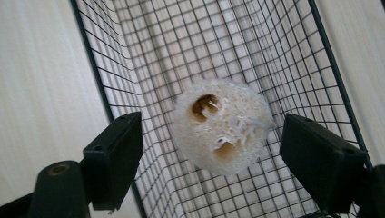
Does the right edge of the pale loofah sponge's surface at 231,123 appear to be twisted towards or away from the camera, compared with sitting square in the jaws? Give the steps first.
Normal (right, down, forward): (-0.25, 0.15, -0.96)
Line between the fingertips: (1.00, 0.01, 0.01)
Result: Towards the camera.
